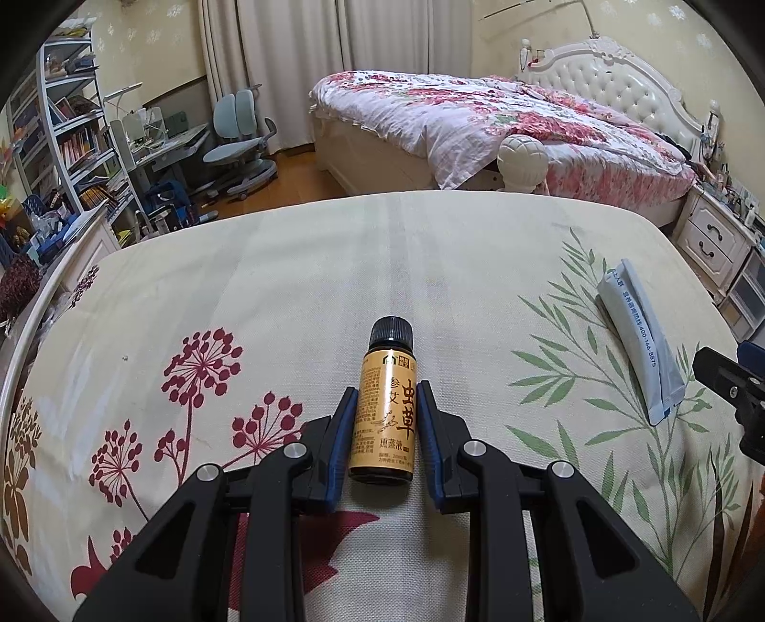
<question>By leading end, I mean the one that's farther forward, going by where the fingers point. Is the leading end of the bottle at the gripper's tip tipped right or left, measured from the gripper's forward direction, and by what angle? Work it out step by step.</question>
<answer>Ends: upper (393, 316); lower (379, 484)
Axis, lower to upper (right, down, forward): [0.08, -0.74, 0.66]
Fingers: [-0.01, -0.23, 0.97]
Result: 6° right</answer>
